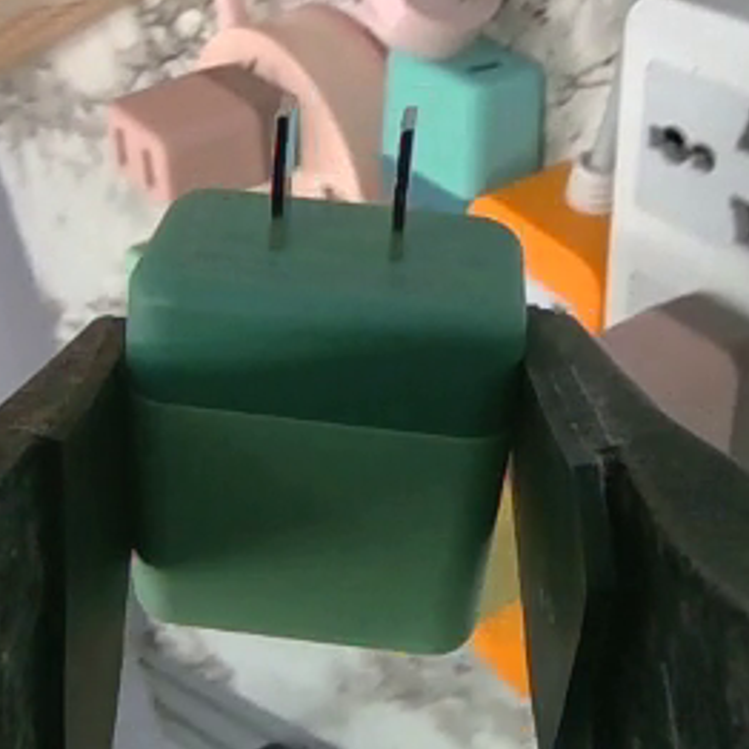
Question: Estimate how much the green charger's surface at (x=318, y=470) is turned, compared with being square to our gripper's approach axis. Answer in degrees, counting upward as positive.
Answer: 27

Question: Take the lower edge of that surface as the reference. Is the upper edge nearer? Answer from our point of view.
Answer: yes

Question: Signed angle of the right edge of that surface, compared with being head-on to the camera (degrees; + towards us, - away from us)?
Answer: 6

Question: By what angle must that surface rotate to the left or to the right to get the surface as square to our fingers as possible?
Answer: turn it to the right by 3 deg

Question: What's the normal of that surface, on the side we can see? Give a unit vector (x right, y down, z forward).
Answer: x=-0.05, y=0.52, z=-0.85

